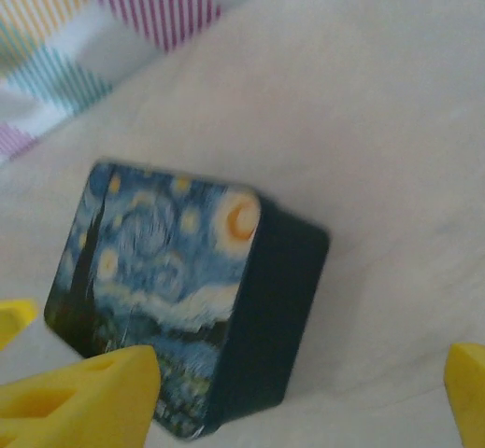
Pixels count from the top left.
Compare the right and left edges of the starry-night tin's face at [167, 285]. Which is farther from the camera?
Left.
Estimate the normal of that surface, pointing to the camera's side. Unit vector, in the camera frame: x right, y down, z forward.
[-0.63, -0.21, -0.75]
